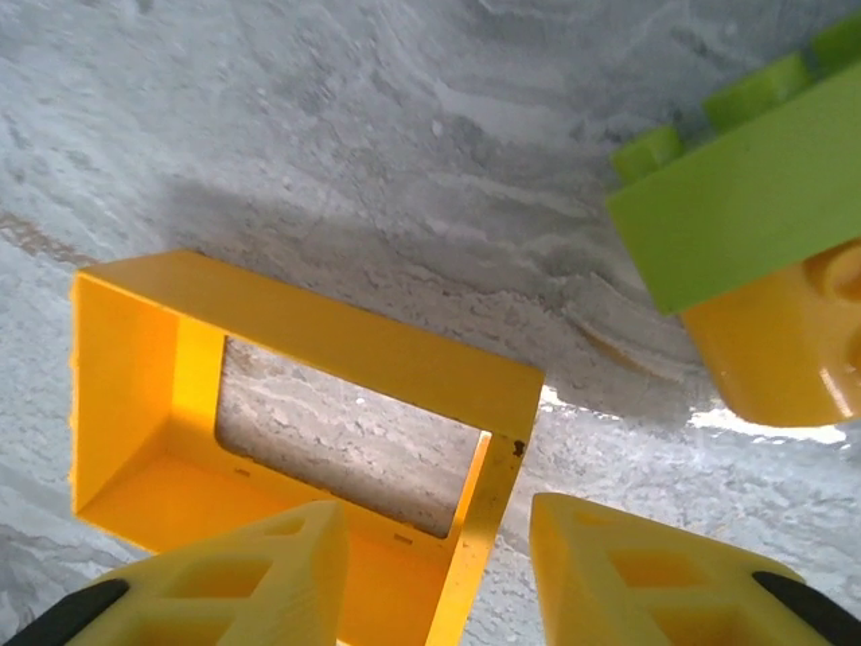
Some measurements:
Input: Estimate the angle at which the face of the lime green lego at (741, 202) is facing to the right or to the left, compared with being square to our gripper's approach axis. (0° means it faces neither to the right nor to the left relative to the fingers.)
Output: to the left by 18 degrees
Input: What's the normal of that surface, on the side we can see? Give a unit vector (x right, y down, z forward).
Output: [-0.30, 0.31, -0.90]
